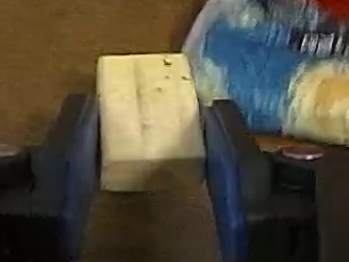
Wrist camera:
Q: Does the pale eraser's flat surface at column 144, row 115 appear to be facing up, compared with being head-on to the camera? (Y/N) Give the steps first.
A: Normal (right, down, forward): (-0.01, -0.73, -0.69)
Result: Y
